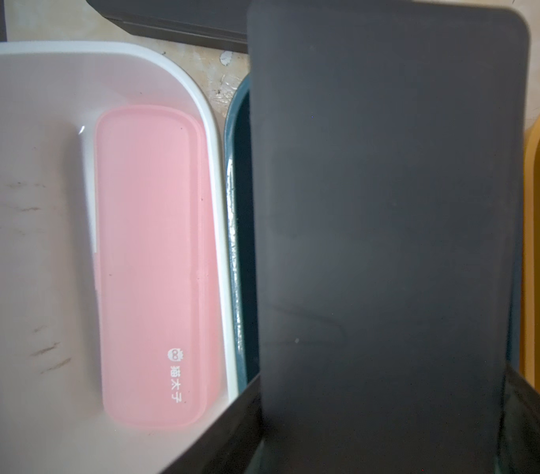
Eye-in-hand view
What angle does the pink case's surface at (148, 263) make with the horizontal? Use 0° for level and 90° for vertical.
5 degrees
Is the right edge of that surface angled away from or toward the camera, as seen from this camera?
Toward
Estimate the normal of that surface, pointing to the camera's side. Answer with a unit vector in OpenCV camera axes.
(-0.33, 0.07, -0.94)
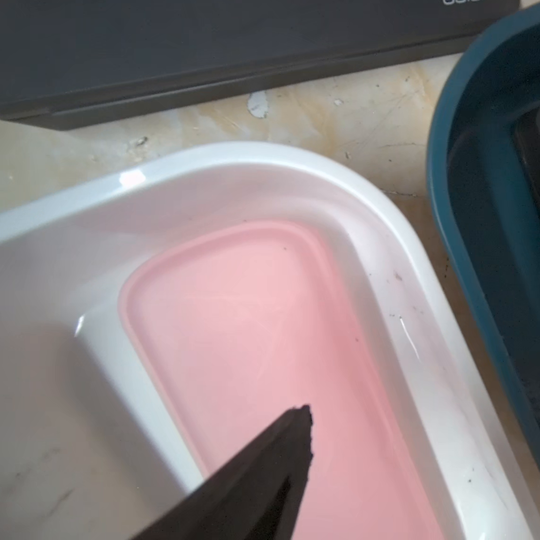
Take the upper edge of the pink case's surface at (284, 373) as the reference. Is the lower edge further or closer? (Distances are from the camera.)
Further
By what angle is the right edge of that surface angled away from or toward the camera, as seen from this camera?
10 degrees toward
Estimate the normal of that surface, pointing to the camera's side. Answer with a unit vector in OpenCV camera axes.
(-0.23, 0.11, -0.97)
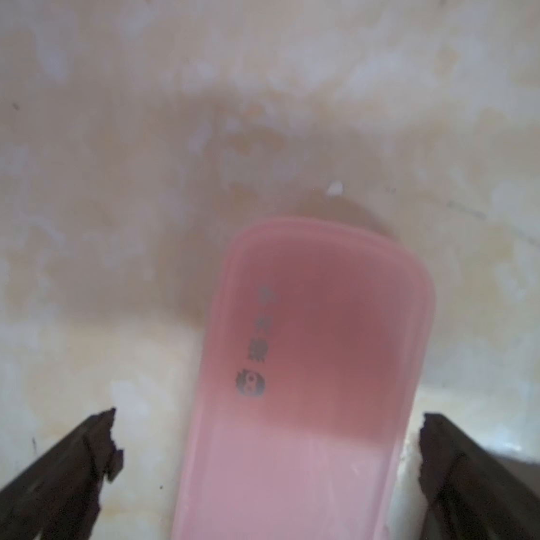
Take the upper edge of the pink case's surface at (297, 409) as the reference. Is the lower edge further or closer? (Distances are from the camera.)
Further
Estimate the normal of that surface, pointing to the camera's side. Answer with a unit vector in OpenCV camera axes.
(-0.13, 0.13, -0.98)
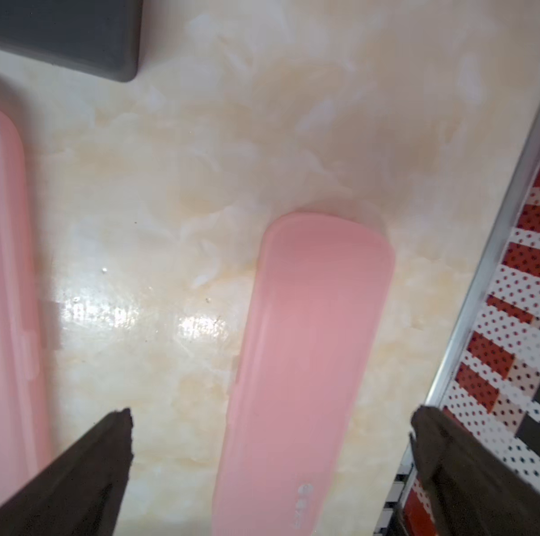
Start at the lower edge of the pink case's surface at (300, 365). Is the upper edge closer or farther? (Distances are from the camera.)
Closer
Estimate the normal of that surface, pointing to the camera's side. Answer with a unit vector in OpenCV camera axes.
(0.15, 0.24, -0.96)
